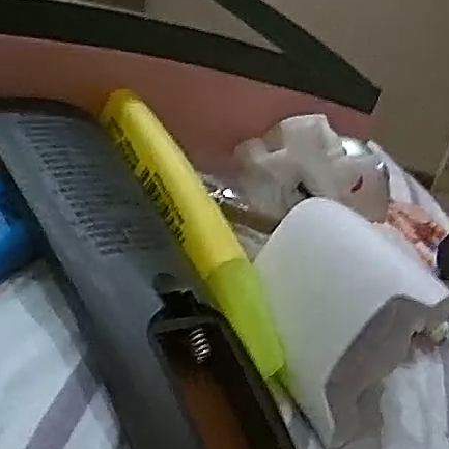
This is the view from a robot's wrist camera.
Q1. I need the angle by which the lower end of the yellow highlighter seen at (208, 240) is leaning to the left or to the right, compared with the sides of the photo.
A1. 31° to the right

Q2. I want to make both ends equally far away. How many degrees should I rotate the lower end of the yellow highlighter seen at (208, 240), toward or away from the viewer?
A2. turn it 30° away from the viewer

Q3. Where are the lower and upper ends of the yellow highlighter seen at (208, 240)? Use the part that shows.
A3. (289, 396) and (110, 94)

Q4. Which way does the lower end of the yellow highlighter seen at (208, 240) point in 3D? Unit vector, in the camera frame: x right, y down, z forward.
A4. x=0.49, y=0.73, z=-0.48

